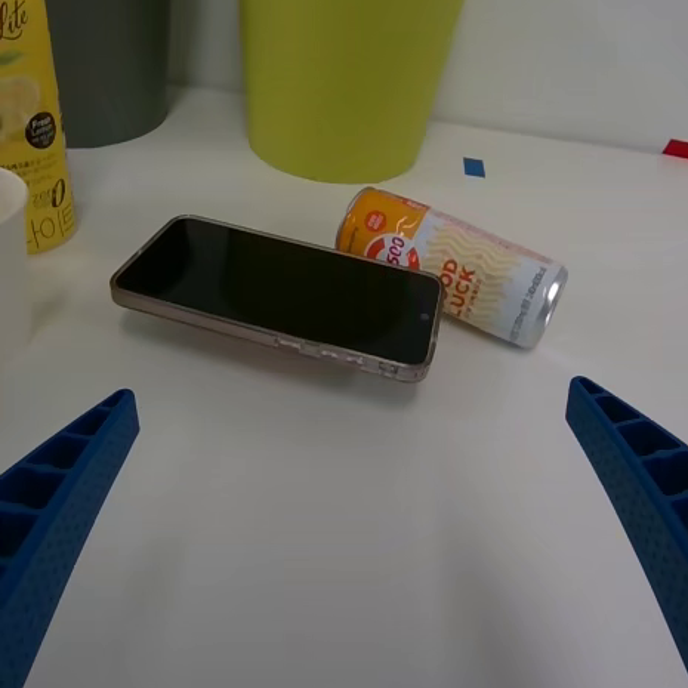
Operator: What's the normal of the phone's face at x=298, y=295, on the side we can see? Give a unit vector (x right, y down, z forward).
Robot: x=0.11, y=-0.72, z=-0.68
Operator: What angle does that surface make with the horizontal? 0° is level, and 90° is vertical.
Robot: 1 degree.
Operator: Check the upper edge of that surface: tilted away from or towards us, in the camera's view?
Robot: Away.
